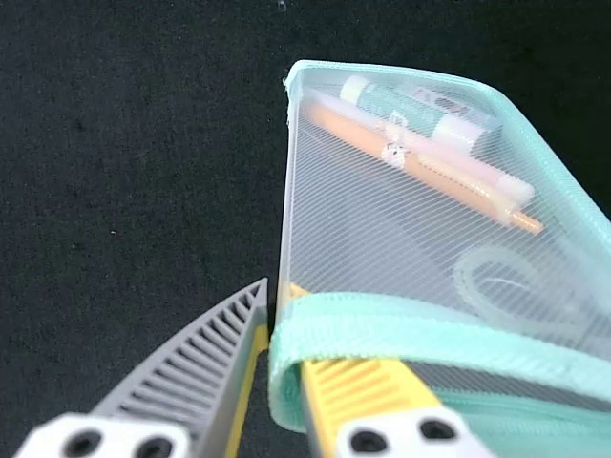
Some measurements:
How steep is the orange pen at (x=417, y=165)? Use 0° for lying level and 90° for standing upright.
16 degrees
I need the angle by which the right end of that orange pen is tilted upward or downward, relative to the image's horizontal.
down by 27 degrees
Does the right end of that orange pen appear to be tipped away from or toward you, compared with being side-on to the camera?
toward
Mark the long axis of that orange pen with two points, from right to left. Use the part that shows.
(x=542, y=229) and (x=305, y=107)
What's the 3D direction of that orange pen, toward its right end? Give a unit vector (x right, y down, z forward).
(0.81, 0.51, -0.29)
